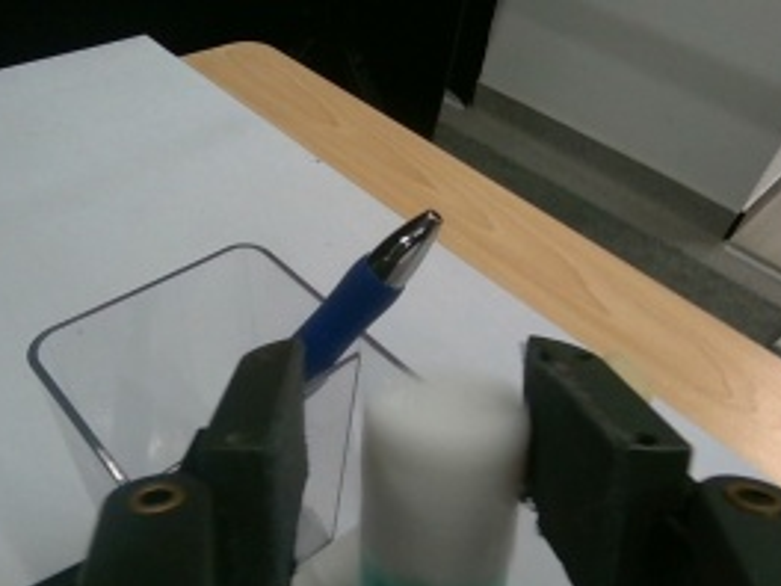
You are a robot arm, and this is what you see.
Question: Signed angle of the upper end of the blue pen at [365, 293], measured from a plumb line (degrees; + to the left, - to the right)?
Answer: -26

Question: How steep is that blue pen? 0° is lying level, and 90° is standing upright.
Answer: 63 deg

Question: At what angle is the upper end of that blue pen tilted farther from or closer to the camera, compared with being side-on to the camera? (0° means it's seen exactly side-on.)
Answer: 32 deg closer to the camera

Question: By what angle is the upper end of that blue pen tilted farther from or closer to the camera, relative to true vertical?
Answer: 7 deg farther from the camera

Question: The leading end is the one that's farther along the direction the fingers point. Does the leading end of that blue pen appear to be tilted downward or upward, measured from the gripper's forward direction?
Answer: downward

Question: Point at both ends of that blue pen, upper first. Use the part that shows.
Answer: [436, 214] and [295, 370]

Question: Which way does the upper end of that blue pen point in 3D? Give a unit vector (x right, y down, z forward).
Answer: x=0.60, y=-0.63, z=-0.49

